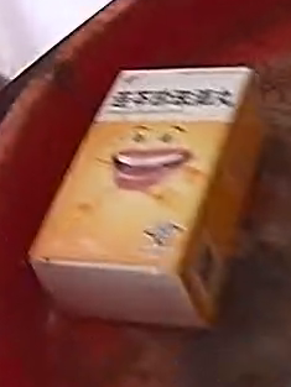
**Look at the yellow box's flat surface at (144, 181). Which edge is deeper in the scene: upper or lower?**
Upper

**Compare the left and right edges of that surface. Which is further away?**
Left

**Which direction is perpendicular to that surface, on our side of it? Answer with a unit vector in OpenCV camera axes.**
x=-0.32, y=-0.67, z=-0.67

